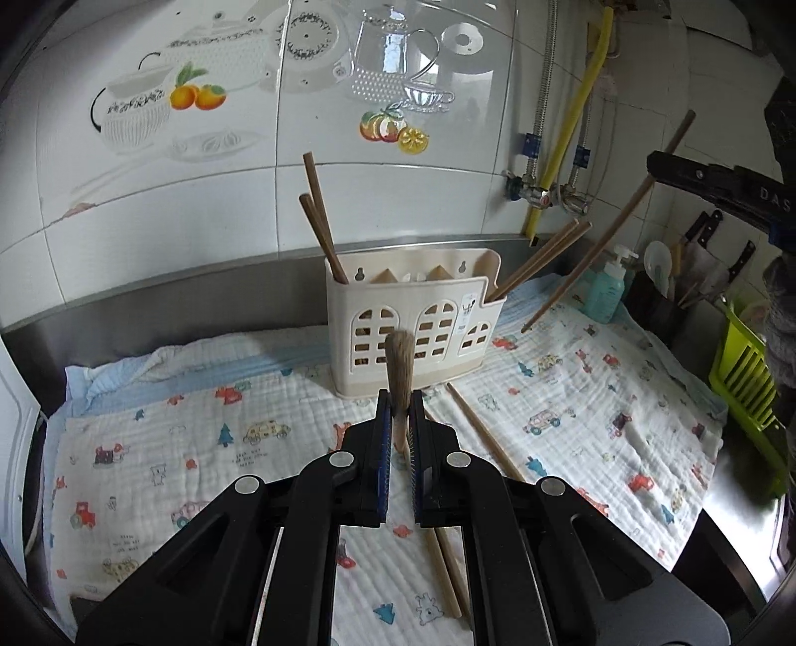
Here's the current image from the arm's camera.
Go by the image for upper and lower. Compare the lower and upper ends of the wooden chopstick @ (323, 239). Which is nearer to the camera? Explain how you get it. Ends: upper (302, 193); lower (345, 285)
Axis, lower to upper (right, down, forward): (-0.15, -0.49, -0.86)
Result: the upper end
